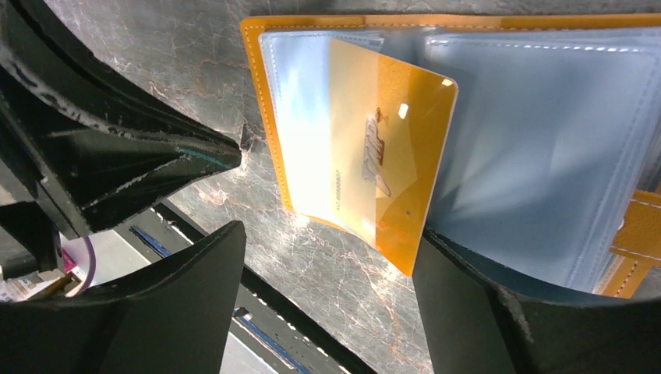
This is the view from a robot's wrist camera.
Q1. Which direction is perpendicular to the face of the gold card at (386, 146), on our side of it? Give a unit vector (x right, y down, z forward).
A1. x=-0.78, y=0.38, z=-0.50

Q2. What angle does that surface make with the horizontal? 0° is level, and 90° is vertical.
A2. 21°

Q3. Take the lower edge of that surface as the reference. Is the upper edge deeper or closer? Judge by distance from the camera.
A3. closer

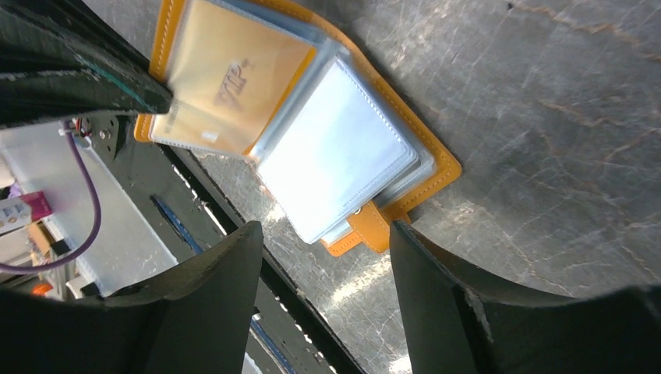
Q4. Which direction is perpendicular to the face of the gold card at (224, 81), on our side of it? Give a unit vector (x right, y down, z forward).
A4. x=0.26, y=0.82, z=-0.51

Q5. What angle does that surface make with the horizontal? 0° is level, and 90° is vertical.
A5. 58°

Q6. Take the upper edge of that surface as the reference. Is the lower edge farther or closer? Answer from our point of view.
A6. farther

